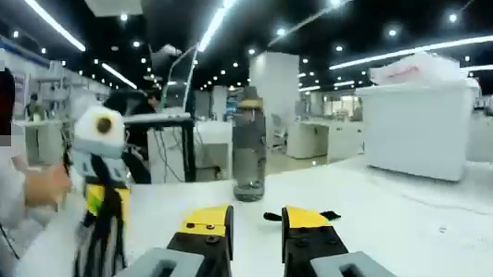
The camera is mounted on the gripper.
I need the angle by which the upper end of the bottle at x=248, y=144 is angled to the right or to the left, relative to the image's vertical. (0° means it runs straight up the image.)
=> 0 degrees
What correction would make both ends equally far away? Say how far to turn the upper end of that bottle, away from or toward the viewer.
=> Turn it 7 degrees away from the viewer
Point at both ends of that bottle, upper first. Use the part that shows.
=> x=248, y=86 and x=249, y=201
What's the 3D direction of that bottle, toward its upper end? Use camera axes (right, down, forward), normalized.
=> [0.00, -1.00, -0.08]
